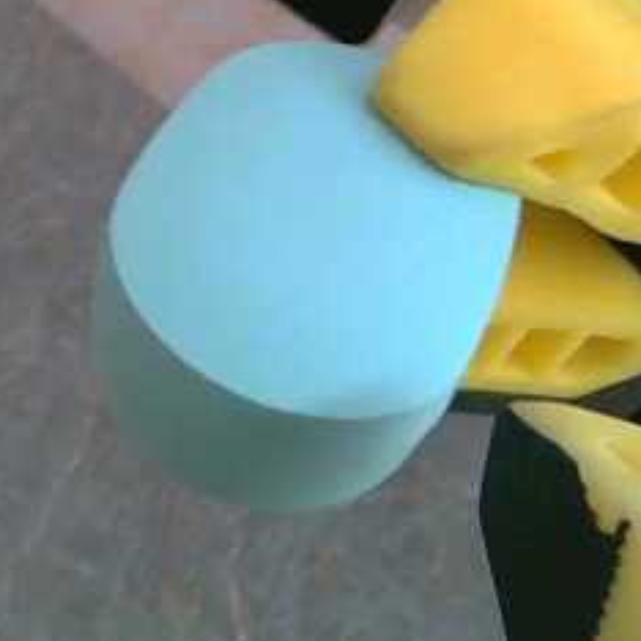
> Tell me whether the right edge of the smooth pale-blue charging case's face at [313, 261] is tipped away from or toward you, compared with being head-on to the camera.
Away
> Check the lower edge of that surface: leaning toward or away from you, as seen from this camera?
Toward
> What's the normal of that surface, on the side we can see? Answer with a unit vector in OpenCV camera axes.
(0.30, -0.55, -0.78)
